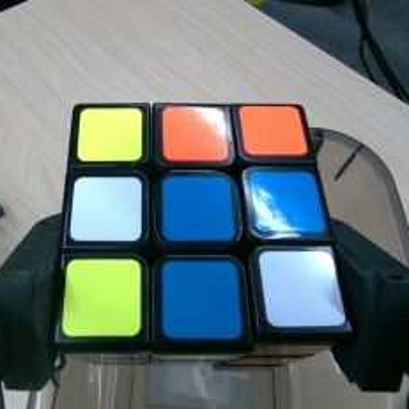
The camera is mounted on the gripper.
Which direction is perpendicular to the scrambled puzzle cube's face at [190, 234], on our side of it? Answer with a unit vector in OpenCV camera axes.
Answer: x=0.13, y=-0.44, z=-0.89
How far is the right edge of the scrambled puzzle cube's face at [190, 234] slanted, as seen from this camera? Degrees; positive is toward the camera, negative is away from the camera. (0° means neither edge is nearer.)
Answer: -6
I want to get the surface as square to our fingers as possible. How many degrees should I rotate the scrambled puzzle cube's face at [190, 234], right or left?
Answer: 0 degrees
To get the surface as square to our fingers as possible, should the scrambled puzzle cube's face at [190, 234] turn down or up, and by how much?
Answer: Turn it down by 43 degrees
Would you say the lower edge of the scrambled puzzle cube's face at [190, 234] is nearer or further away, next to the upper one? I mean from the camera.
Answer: Nearer
